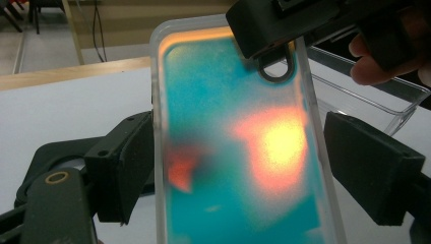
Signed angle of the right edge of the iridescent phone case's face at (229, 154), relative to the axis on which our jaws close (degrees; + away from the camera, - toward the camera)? -2
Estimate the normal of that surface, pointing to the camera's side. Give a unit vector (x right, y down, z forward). x=-0.03, y=-0.24, z=-0.97
